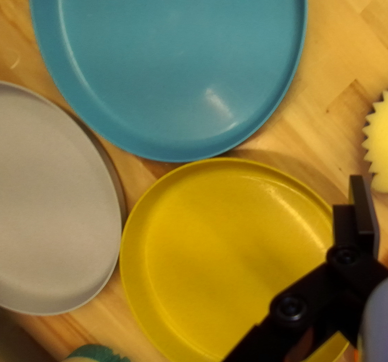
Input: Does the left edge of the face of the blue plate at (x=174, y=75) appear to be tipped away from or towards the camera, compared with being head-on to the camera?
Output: Away from the camera.
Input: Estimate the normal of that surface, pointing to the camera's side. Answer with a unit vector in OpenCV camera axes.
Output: [-0.46, 0.23, -0.86]
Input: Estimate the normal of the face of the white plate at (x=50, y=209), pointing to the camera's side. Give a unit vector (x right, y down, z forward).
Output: [-0.46, 0.23, -0.86]
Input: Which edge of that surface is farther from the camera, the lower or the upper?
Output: The lower edge.
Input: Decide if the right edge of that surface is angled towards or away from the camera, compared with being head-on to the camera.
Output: Towards the camera.
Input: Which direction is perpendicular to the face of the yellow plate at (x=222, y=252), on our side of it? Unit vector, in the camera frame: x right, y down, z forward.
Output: [-0.46, 0.23, -0.86]
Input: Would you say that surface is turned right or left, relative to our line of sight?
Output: Left.
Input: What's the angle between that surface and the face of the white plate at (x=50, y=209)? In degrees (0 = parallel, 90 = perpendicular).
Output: 0 deg.
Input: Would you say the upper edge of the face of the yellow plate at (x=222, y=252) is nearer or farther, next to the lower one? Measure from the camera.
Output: Nearer.
